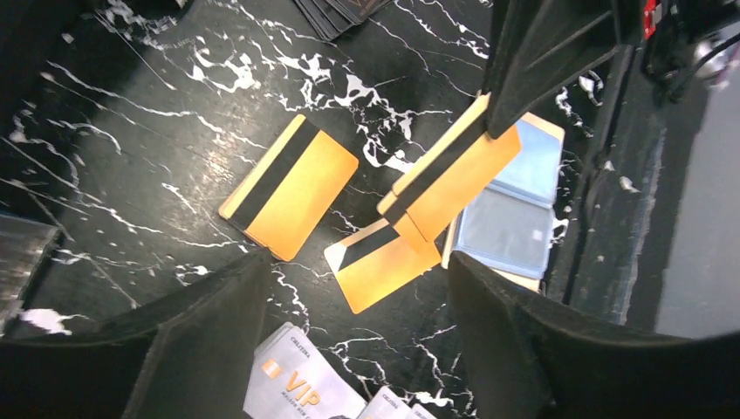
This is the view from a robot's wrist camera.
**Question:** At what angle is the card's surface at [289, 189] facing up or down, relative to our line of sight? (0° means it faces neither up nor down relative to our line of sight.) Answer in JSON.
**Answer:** {"direction": "up", "degrees": 8}

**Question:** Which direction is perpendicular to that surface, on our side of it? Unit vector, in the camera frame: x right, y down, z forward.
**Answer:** (0.37, -0.09, -0.93)

